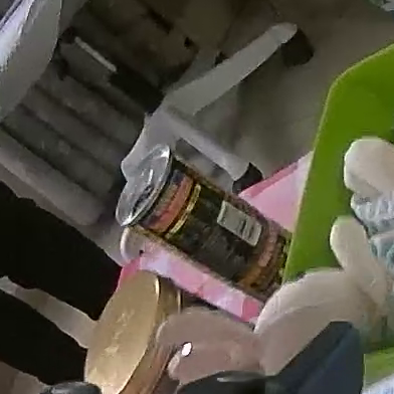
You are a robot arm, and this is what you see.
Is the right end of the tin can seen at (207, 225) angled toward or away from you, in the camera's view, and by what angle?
22 deg away from me
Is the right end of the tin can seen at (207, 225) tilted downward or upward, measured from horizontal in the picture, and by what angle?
33 deg downward
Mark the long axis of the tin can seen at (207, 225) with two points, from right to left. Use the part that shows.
(285, 274) and (131, 174)
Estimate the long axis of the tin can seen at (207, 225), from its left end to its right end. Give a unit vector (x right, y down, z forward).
[0.79, 0.51, 0.35]
